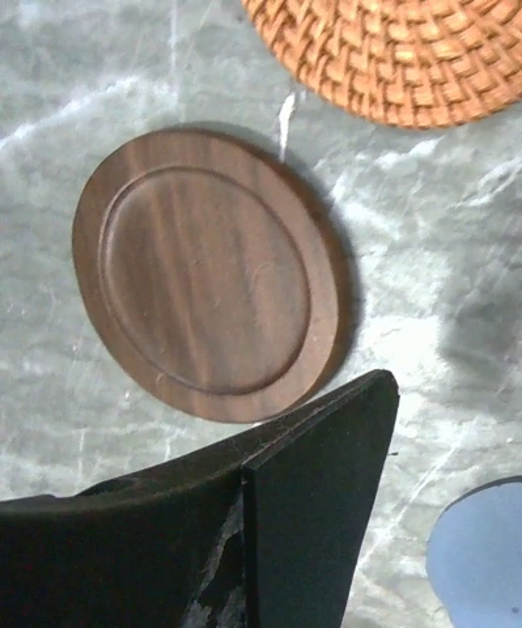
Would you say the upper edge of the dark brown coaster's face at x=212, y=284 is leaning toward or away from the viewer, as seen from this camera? Toward
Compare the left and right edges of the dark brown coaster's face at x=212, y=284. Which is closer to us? Right
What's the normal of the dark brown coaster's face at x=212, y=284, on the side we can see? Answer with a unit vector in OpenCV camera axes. x=-0.59, y=0.26, z=-0.76
